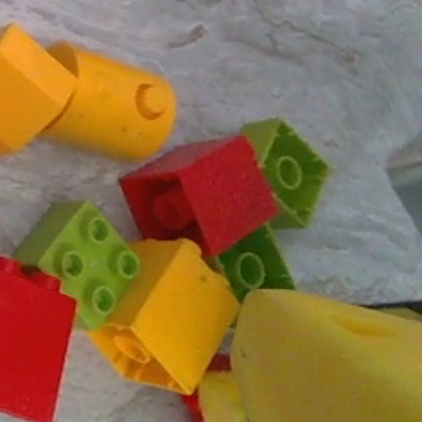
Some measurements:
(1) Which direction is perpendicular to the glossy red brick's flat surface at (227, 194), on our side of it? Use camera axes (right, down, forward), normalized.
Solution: (0.71, -0.10, -0.70)
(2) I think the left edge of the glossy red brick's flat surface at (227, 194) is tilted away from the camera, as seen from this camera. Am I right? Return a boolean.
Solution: false
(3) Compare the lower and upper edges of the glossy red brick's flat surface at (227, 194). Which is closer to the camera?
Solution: the lower edge
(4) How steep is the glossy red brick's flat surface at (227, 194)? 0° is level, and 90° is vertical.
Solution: 2°
